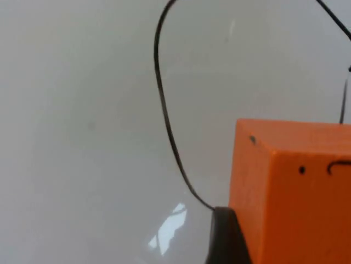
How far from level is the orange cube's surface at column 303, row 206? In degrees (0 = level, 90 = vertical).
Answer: 8°
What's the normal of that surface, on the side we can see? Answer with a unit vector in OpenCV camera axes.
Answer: [-0.12, 0.06, -0.99]
